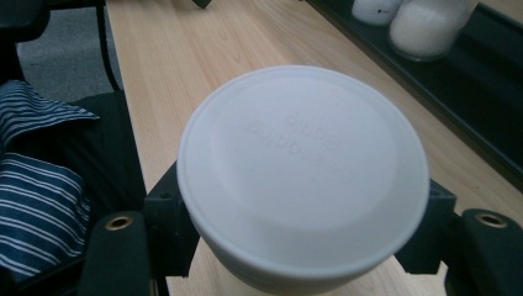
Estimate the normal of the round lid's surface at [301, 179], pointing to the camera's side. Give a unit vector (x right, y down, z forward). x=0.00, y=-0.53, z=-0.85
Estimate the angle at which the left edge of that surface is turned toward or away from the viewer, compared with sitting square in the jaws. Away from the viewer by 1°.
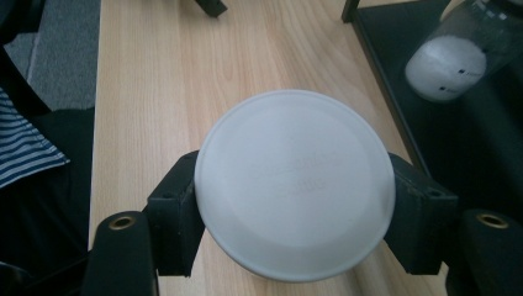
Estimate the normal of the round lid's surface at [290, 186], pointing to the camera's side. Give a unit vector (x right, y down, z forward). x=0.05, y=-0.40, z=-0.91
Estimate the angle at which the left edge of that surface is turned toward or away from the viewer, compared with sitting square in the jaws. Toward the viewer by 2°.
